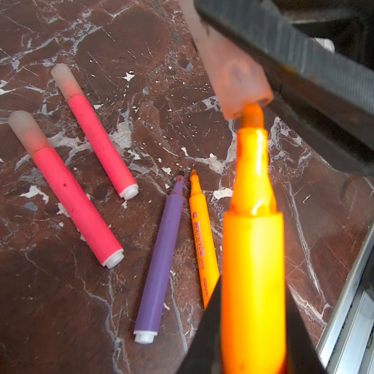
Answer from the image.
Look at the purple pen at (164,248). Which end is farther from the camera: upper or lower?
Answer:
Upper.
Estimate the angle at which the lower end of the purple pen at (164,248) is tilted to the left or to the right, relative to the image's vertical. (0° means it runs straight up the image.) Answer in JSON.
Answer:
{"direction": "left", "degrees": 13}
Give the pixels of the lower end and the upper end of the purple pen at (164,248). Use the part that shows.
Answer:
(142,343) and (182,172)
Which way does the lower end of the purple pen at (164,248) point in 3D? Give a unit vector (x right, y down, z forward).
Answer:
x=-0.18, y=0.88, z=-0.45
